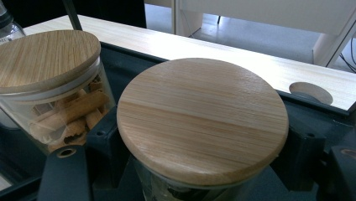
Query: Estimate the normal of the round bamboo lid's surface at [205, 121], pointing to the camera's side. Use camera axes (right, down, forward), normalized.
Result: x=0.00, y=-0.72, z=-0.69
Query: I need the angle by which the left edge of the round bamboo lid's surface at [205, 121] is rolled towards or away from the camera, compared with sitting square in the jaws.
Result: 0 deg
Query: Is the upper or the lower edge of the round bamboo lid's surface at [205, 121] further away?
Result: upper
